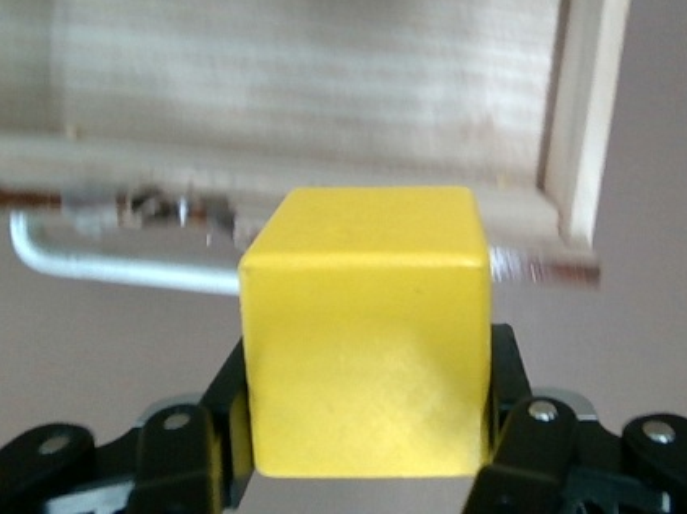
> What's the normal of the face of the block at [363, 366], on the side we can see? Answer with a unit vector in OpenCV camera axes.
[-0.13, 0.34, -0.93]
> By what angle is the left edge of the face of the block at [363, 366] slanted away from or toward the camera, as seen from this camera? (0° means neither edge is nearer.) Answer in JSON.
{"direction": "away", "degrees": 6}
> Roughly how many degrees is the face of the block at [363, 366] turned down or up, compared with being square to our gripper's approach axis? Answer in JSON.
{"direction": "down", "degrees": 1}
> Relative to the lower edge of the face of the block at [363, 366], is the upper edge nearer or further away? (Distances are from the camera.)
Nearer
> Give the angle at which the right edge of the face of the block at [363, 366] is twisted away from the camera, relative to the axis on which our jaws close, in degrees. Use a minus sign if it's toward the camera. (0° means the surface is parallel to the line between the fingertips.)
-2
